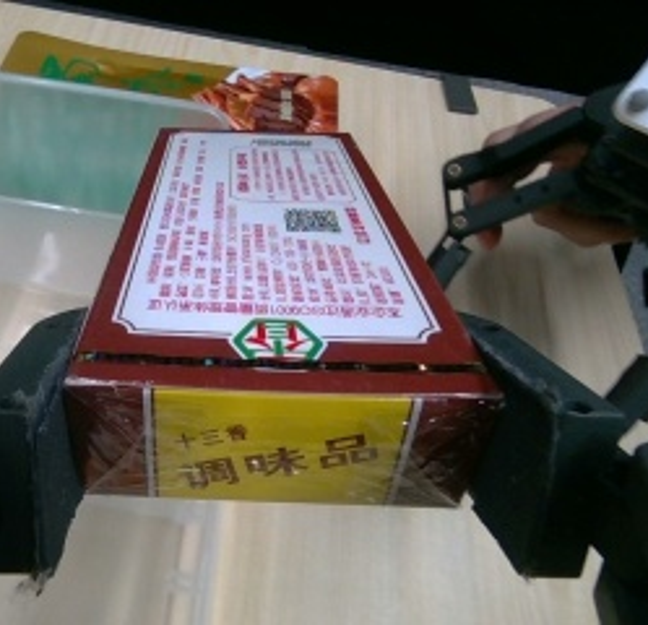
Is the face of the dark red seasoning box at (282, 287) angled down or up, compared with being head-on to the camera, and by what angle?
up by 54 degrees
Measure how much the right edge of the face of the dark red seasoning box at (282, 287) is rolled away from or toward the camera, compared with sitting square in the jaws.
away from the camera by 1 degree
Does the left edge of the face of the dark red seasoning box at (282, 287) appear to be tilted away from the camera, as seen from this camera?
no
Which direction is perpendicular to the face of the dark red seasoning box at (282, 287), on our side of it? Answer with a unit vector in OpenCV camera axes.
[0.13, -0.78, -0.61]
